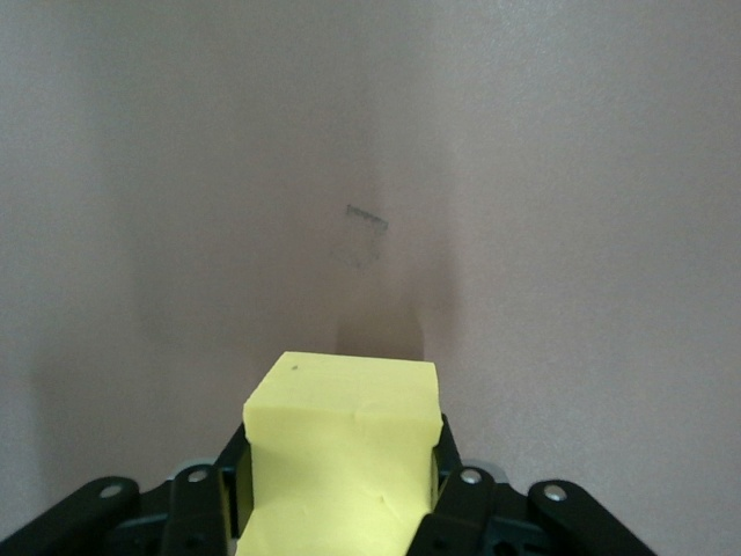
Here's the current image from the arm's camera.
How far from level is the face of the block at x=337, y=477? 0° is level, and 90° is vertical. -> 7 degrees
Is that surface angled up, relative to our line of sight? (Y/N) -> N
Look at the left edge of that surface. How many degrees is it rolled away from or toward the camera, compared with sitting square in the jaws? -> 0 degrees
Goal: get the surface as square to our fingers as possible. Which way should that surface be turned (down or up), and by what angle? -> turn it up by 1 degree
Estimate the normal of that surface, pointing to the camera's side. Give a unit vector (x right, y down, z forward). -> (-0.02, 0.09, -1.00)
